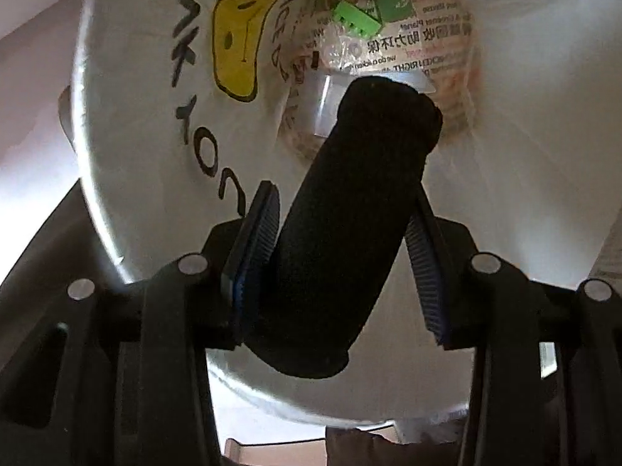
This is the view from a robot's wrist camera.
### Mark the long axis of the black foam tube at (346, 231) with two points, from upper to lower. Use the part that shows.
(400, 83) and (287, 374)

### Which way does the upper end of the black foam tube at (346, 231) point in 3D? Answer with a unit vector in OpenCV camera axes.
[0.37, -0.92, 0.11]

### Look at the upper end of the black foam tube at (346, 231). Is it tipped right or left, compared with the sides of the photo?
right

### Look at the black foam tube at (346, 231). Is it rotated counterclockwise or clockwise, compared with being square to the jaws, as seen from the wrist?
clockwise

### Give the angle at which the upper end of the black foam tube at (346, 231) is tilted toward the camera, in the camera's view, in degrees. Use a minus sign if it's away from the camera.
-10

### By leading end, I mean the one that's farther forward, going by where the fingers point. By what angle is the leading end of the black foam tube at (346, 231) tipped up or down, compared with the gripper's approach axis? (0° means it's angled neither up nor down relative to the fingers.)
up by 46 degrees

